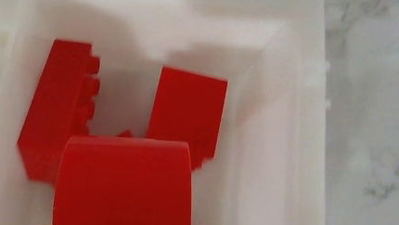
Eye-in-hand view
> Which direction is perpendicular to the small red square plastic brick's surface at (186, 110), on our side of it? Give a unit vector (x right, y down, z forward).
x=0.22, y=-0.26, z=-0.94
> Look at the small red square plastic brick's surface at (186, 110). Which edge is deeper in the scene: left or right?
Right.
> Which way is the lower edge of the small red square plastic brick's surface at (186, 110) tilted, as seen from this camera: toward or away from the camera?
Toward.
